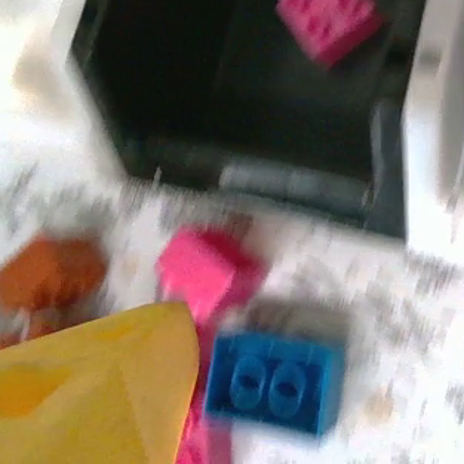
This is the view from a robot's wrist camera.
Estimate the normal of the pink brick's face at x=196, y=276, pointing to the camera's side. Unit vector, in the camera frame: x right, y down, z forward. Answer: (-0.48, -0.02, -0.88)
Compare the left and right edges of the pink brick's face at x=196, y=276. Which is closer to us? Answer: The right edge.
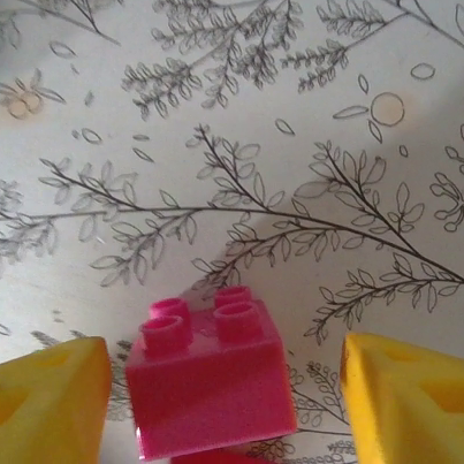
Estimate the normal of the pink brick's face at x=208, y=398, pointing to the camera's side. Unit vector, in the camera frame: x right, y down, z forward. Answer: (0.04, 0.13, -0.99)
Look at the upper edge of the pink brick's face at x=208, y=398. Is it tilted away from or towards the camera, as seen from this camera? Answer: Towards the camera.
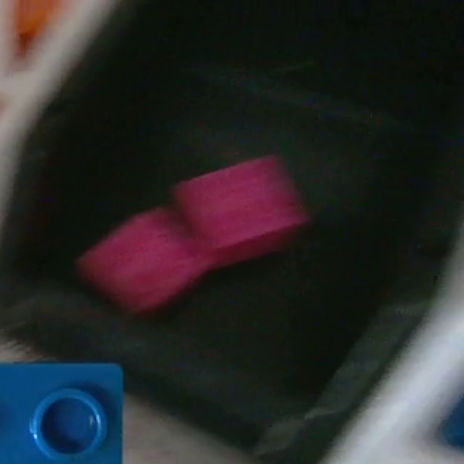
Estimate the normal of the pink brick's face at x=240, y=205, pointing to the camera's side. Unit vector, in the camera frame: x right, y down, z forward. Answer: (0.20, -0.48, -0.85)
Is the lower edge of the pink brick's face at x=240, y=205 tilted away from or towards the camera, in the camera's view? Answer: Towards the camera.
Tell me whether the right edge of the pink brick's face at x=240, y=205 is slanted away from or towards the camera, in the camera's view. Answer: Away from the camera.
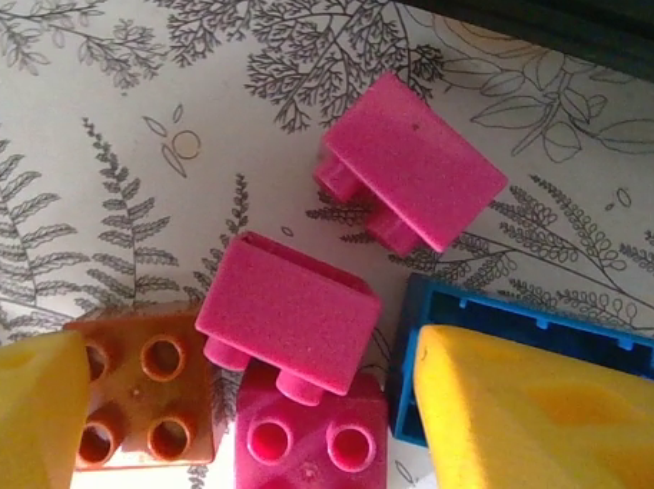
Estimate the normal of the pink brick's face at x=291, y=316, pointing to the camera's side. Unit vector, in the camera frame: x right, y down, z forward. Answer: (0.03, 0.07, -1.00)
